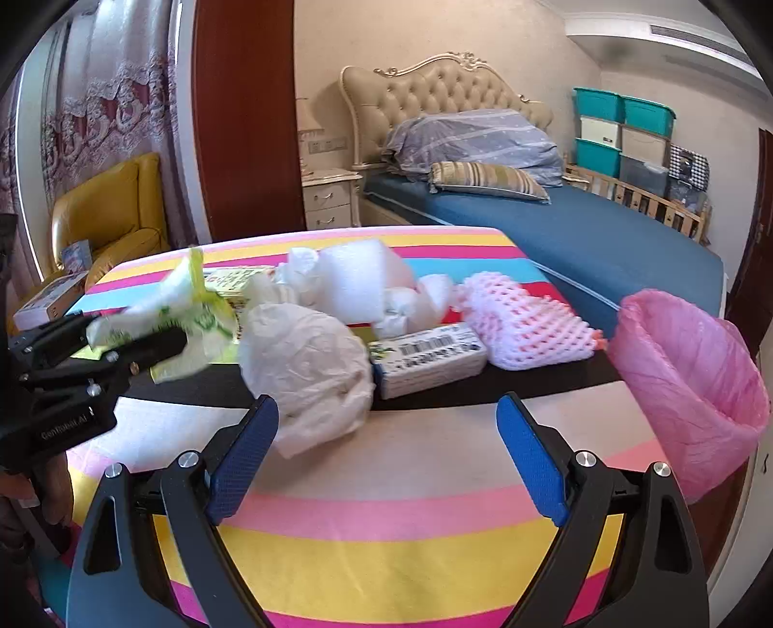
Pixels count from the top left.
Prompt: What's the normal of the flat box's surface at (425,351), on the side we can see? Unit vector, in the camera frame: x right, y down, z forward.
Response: x=0.01, y=-0.76, z=-0.65

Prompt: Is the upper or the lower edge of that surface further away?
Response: upper

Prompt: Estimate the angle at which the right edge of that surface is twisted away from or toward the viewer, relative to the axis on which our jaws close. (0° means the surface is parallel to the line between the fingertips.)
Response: 0 degrees

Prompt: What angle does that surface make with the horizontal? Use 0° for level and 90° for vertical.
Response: 6 degrees

